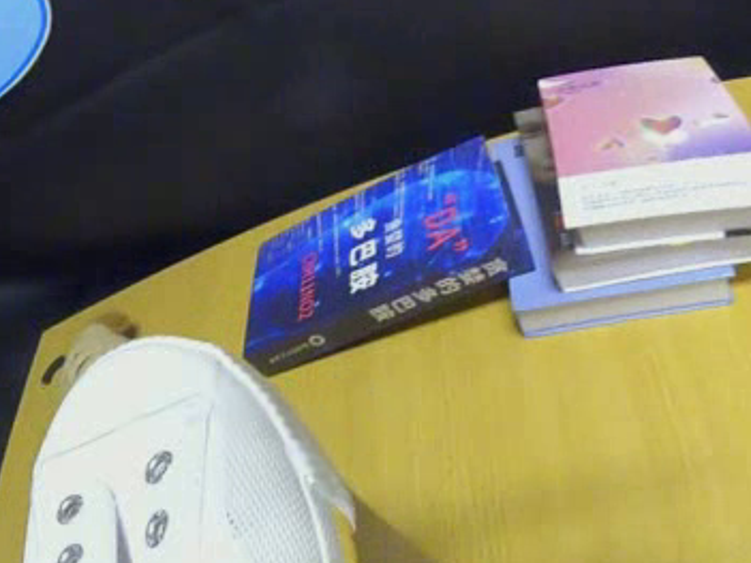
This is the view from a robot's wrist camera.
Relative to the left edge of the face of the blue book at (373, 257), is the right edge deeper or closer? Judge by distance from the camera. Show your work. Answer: Normal (right, down, forward): (-0.56, -0.60, -0.57)
Result: Closer.
